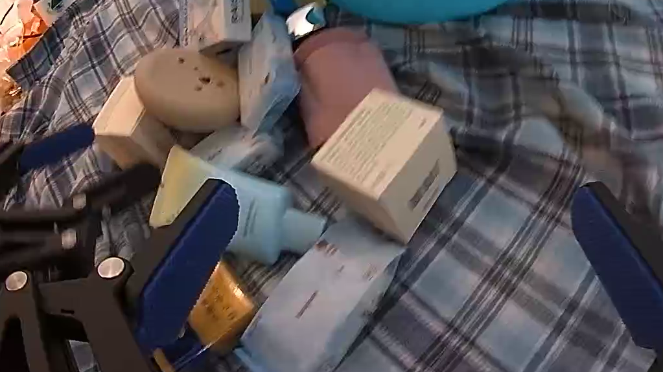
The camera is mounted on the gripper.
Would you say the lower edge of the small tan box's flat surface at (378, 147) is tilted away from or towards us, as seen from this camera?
Towards
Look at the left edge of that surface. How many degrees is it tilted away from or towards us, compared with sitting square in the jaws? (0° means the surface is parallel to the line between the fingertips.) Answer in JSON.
{"direction": "away", "degrees": 14}
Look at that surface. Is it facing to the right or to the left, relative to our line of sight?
Left
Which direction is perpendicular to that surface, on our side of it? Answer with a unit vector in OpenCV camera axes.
(-0.36, -0.49, -0.79)
